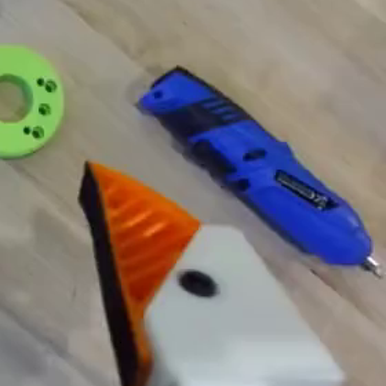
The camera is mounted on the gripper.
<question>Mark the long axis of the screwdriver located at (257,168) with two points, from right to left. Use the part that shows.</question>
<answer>(378,279) and (159,77)</answer>
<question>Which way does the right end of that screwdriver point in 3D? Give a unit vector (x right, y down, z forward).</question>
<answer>x=0.66, y=0.69, z=0.30</answer>
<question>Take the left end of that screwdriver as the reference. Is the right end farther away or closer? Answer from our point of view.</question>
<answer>Farther away.</answer>
